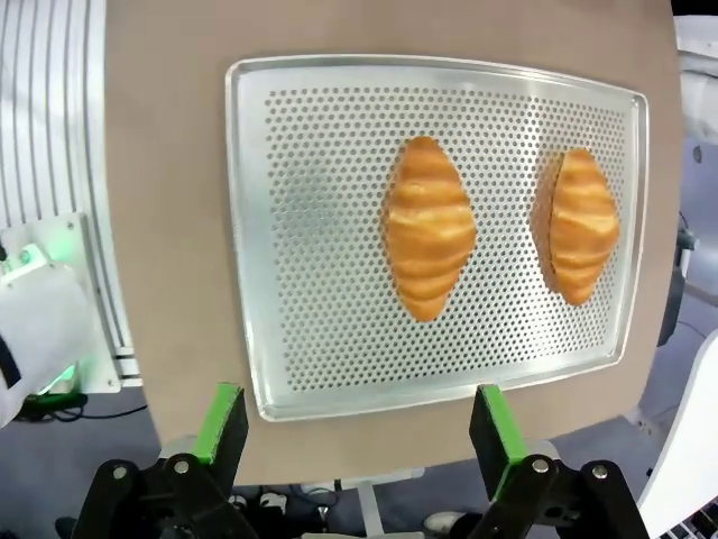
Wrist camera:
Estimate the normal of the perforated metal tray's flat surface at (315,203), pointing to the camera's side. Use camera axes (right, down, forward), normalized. x=0.14, y=0.26, z=-0.95
